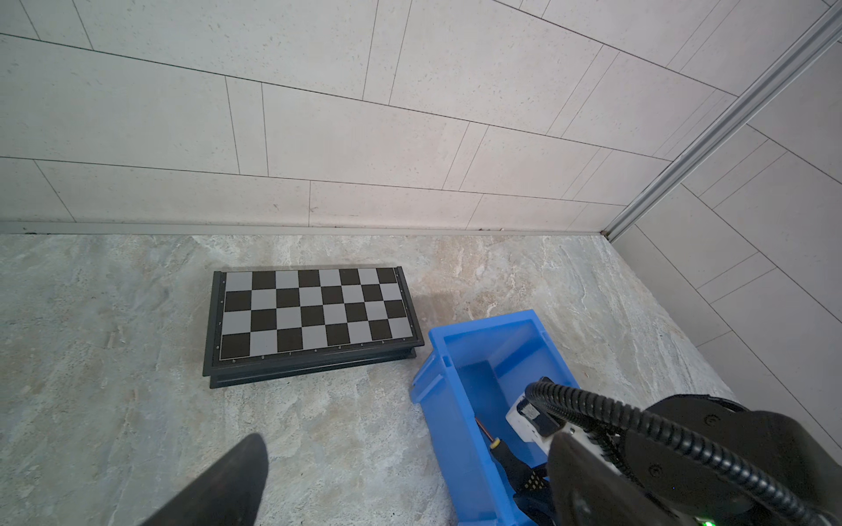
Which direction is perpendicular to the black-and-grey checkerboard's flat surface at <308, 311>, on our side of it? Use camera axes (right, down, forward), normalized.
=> (0.29, -0.63, -0.72)
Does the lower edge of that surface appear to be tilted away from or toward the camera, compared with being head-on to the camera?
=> toward
